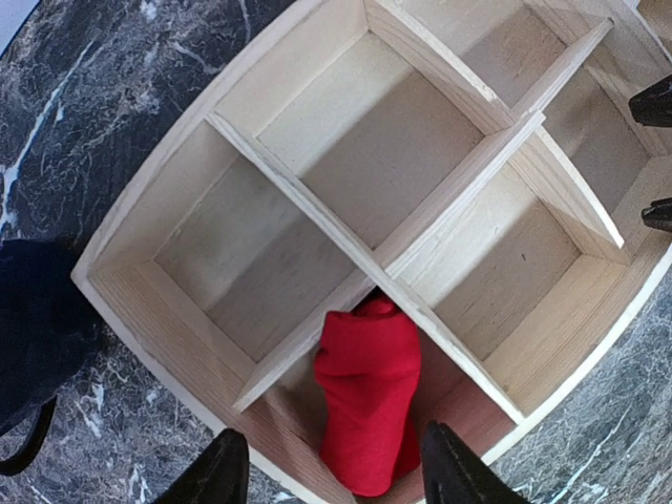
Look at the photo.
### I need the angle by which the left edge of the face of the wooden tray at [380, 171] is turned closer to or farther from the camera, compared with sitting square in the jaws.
farther from the camera by 3 deg

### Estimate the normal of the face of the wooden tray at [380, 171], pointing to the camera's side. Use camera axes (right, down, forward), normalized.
[-0.04, 0.11, -0.99]

